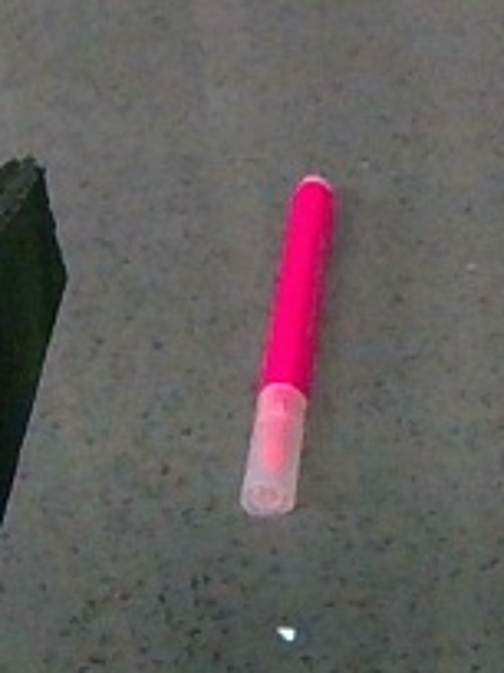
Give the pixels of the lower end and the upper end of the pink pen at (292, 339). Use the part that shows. (266, 515) and (316, 176)
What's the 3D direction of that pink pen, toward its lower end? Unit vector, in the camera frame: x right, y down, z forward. [-0.13, 0.75, -0.65]
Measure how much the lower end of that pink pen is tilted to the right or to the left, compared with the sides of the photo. left by 9 degrees
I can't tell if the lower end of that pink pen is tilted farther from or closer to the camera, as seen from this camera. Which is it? closer
